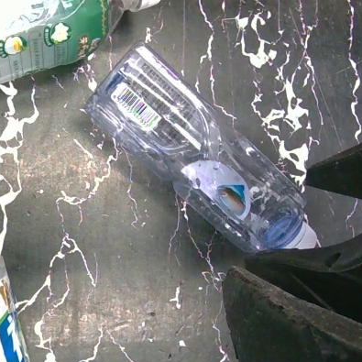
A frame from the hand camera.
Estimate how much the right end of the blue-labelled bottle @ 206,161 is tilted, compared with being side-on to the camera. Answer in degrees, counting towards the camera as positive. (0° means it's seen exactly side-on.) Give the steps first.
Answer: Ends: right 305,254; left 110,72
Axis, left to right (right, down, forward): x=0.70, y=0.63, z=0.35
Result: -23
